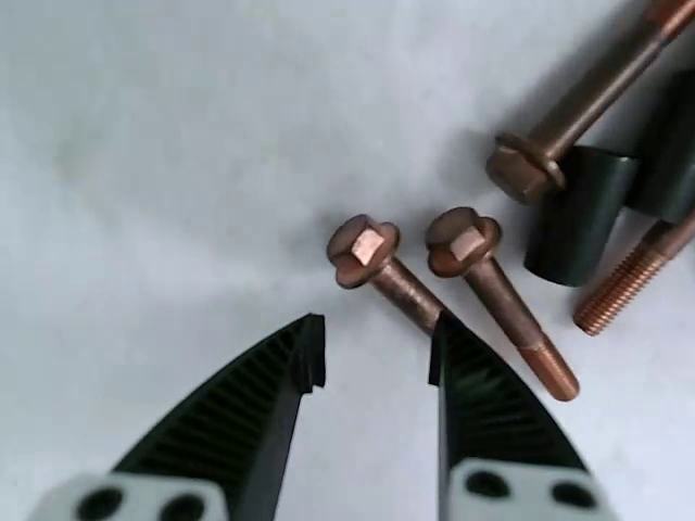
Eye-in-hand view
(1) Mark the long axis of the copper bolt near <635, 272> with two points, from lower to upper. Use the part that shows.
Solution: <581, 329> and <693, 211>
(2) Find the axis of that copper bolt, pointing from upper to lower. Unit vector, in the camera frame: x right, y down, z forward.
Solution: [-0.52, 0.78, 0.36]
